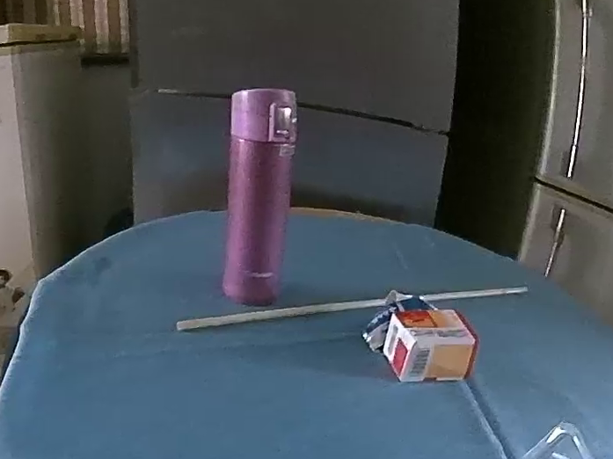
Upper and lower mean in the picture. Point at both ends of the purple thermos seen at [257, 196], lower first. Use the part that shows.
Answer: [247, 306] and [261, 86]
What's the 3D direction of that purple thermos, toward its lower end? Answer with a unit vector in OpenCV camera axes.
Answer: x=-0.15, y=0.93, z=0.34
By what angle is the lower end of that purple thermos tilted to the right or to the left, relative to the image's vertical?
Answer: 4° to the left
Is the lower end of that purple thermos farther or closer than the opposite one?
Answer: farther
